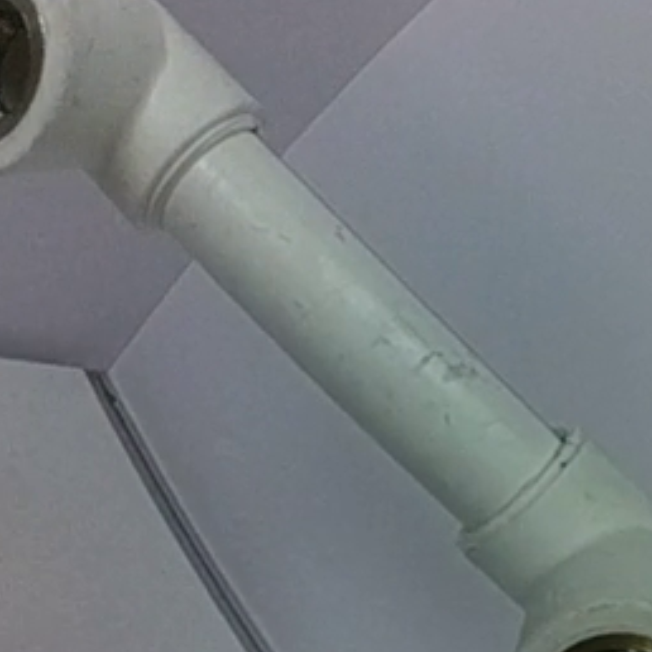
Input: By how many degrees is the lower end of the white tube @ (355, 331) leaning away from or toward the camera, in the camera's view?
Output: 6 deg toward the camera
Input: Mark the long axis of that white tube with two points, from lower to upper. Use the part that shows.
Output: (516, 497) and (197, 160)
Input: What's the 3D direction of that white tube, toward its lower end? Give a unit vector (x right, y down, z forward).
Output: x=0.69, y=0.72, z=-0.12
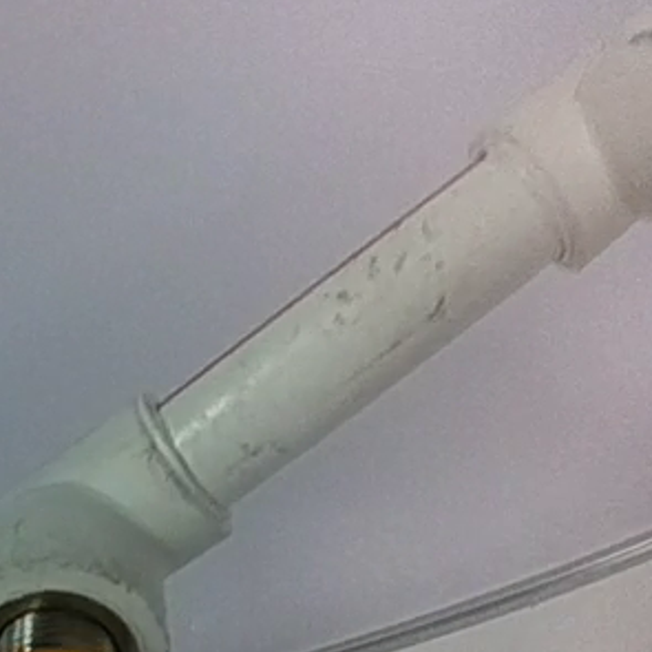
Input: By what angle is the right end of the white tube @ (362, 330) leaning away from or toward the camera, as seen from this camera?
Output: 6 deg away from the camera
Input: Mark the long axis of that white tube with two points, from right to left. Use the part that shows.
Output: (537, 195) and (185, 462)
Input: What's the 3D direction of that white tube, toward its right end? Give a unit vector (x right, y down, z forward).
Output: x=0.80, y=-0.60, z=0.07
